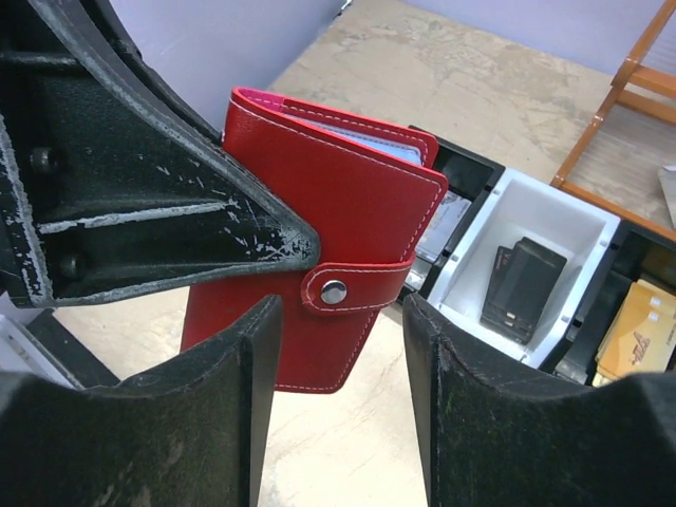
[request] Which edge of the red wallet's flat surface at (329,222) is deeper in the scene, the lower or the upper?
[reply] lower
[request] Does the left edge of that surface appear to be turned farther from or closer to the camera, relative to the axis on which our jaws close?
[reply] closer
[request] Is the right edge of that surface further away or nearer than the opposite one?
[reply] further away
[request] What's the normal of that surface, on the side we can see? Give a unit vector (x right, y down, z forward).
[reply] (0.19, 0.46, -0.87)
